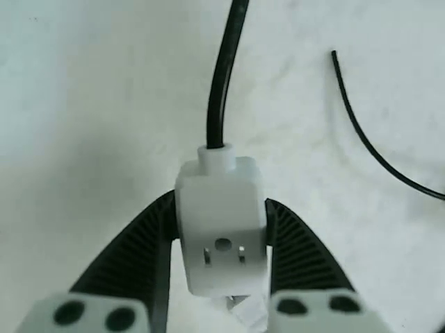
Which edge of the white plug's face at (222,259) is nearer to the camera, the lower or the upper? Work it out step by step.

Normal (right, down, forward): x=-0.06, y=0.24, z=-0.97
Result: upper

